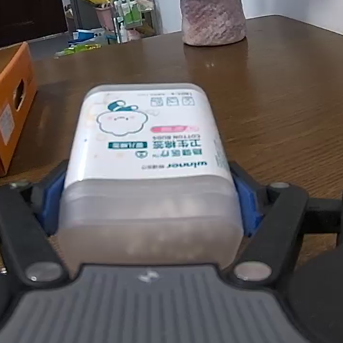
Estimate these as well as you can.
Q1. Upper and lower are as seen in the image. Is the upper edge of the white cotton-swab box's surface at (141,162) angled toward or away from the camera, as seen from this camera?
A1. Away

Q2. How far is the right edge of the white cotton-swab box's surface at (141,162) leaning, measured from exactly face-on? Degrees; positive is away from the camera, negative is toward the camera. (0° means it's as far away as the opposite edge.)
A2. 0

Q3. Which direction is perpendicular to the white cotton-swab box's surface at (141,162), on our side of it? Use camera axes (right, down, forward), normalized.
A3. [0.05, -0.68, -0.73]

